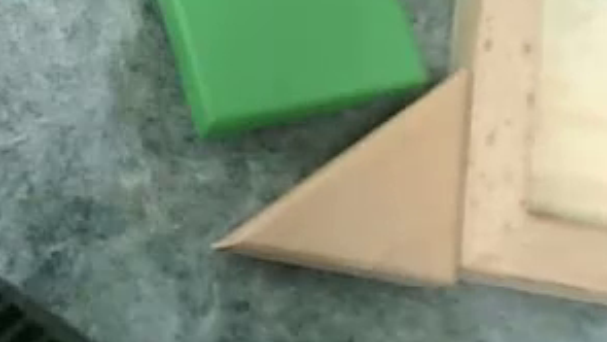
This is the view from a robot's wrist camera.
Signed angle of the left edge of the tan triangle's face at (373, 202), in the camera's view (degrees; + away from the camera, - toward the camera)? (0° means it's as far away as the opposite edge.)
-20

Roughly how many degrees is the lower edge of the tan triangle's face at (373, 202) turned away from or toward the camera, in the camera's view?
Toward the camera by 11°.

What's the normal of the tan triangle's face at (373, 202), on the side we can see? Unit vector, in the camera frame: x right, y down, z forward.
[0.28, -0.21, -0.94]

